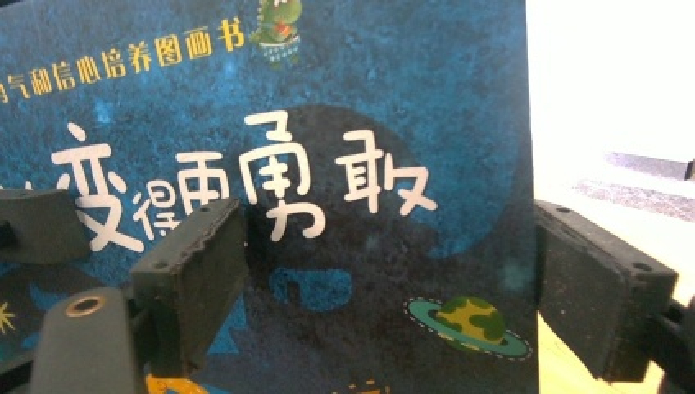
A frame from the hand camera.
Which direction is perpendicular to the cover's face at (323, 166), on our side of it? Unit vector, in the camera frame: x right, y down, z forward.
x=-0.15, y=0.20, z=-0.97

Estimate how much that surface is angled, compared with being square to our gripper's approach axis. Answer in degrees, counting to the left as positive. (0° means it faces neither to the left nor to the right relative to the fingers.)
9

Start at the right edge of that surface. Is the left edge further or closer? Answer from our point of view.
further

